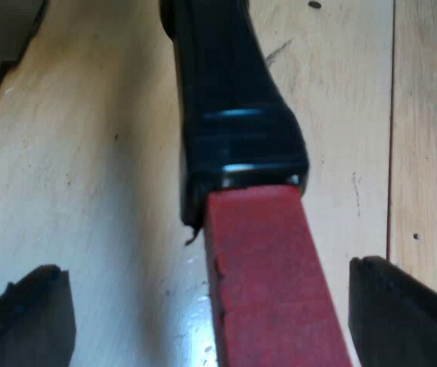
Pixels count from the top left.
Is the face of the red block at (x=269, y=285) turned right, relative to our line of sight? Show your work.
Normal (right, down, forward): x=0.09, y=-0.49, z=-0.87
Result: yes

